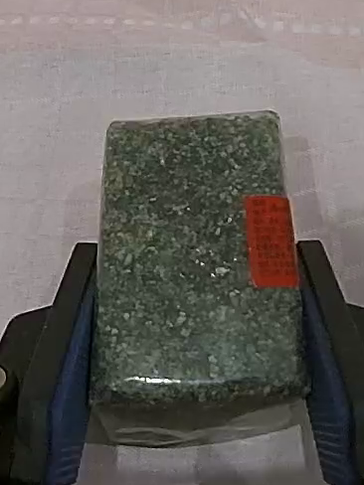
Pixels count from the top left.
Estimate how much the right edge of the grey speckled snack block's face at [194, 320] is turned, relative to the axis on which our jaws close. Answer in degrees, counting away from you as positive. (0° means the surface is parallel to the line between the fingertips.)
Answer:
-3
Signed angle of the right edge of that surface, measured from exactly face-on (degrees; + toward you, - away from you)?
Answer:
3
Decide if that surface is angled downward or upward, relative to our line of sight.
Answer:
Upward.
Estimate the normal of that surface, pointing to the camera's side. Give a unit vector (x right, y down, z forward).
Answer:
(-0.07, -0.45, -0.89)
